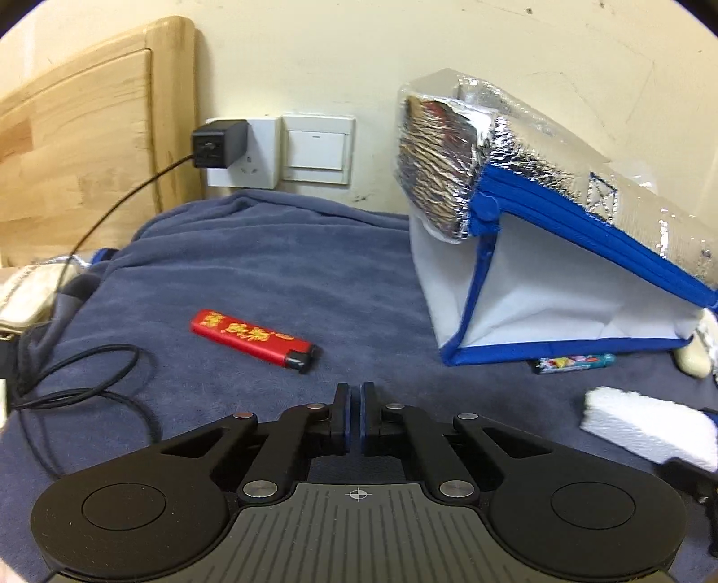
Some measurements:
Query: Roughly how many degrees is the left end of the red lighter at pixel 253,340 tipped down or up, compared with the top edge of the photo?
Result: up by 20°
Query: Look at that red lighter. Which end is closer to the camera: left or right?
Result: right
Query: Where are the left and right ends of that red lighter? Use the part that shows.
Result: 192,317 and 316,362
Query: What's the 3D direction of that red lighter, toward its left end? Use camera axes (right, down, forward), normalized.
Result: x=-0.94, y=-0.25, z=0.23
